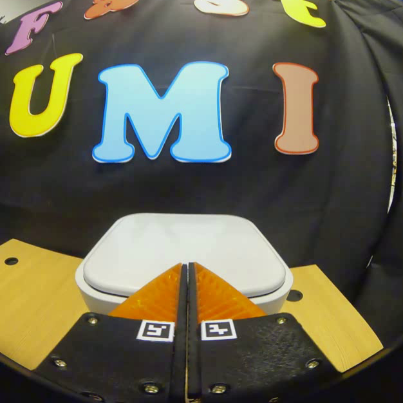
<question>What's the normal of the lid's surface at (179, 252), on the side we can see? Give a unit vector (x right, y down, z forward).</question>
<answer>x=0.04, y=-0.95, z=-0.30</answer>
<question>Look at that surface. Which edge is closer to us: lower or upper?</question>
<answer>lower</answer>
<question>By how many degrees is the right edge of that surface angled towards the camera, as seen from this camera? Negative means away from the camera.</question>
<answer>0</answer>
